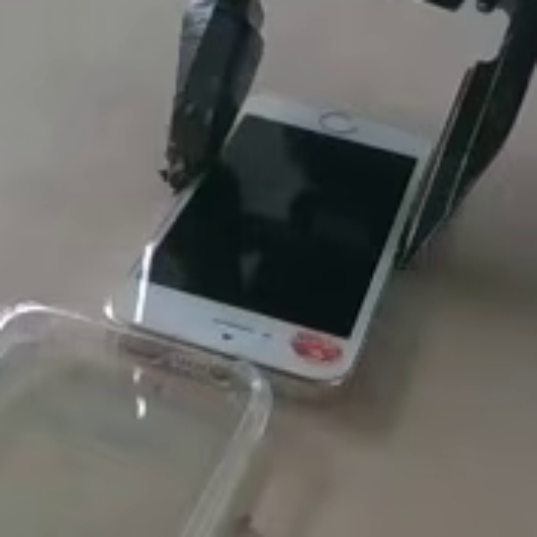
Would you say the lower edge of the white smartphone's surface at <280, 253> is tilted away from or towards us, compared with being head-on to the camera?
towards us

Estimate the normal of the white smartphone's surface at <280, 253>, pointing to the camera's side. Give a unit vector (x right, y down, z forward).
[0.10, -0.79, -0.61]

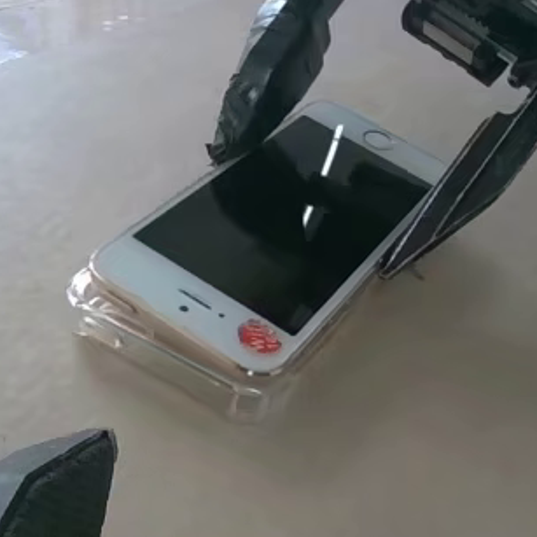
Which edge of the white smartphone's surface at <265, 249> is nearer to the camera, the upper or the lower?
the lower edge

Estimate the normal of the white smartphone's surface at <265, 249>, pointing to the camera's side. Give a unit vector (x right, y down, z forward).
[0.19, -0.71, -0.67]

